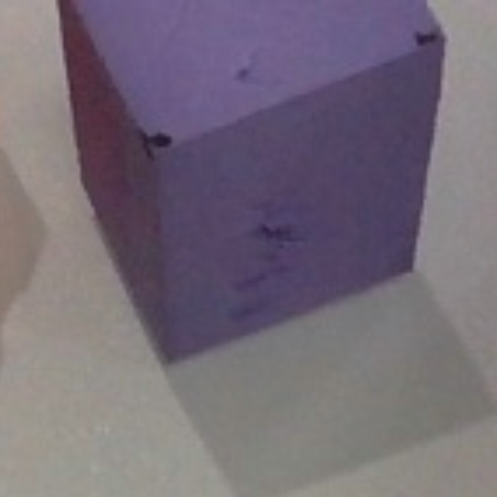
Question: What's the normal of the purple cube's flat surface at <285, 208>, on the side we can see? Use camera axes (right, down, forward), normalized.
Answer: (0.38, 0.68, -0.63)

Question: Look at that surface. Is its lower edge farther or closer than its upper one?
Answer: Farther

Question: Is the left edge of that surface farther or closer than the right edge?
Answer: Closer

